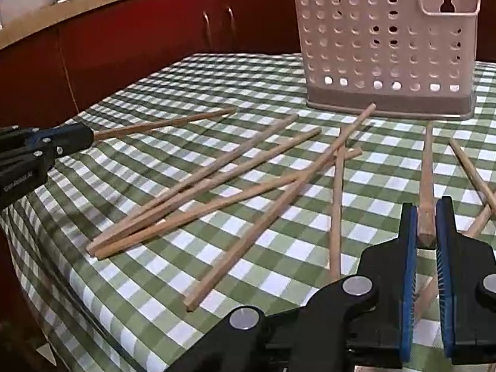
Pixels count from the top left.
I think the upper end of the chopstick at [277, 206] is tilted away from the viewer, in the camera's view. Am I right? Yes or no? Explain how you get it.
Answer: Ends: upper [375, 105]; lower [186, 309]
Axis, lower to upper (right, down, forward): [0.66, -0.60, 0.45]
Result: yes
